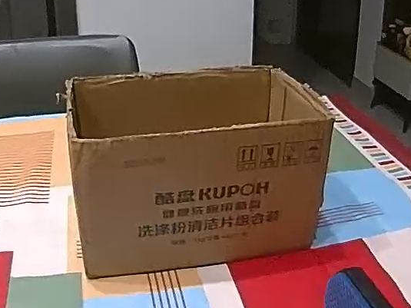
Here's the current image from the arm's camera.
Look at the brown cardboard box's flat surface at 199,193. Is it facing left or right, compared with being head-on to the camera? Right
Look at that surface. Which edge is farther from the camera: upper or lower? Lower
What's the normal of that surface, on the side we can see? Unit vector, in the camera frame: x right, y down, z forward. (0.24, 0.50, -0.83)
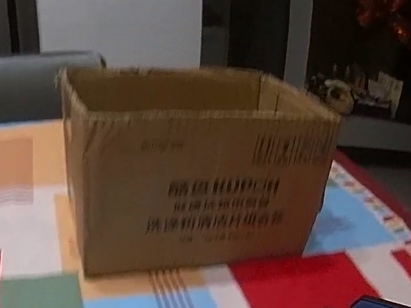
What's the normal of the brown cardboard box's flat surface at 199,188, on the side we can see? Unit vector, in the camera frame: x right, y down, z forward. (0.37, 0.44, -0.82)
